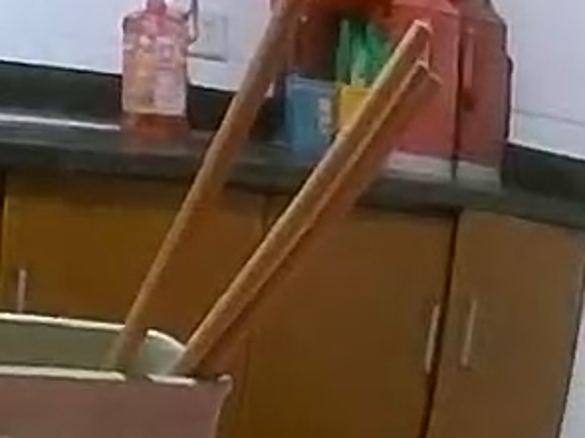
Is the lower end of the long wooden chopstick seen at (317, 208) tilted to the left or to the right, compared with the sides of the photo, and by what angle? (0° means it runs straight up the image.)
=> left by 37°
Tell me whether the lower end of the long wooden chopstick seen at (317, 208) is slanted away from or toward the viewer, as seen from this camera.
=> away
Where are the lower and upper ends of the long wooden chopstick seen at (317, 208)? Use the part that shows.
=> (186, 373) and (438, 40)
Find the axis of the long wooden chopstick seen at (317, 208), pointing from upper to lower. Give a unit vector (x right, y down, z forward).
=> [-0.62, 0.76, 0.18]
